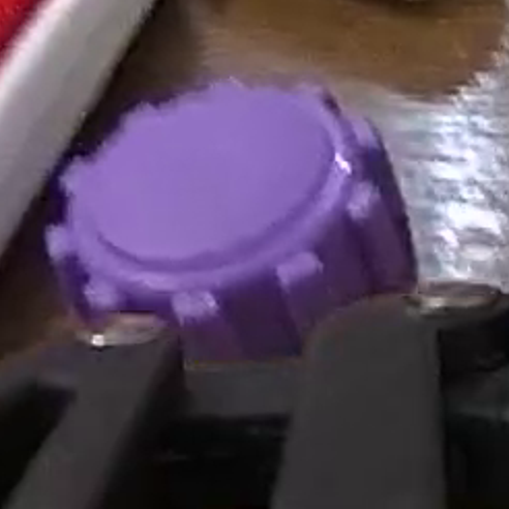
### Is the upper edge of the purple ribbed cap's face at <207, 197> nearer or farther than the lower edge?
Farther.

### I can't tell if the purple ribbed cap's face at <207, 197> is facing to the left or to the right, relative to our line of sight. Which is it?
Left.

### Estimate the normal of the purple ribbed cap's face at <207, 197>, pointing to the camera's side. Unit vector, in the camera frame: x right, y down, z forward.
(-0.28, -0.70, -0.66)

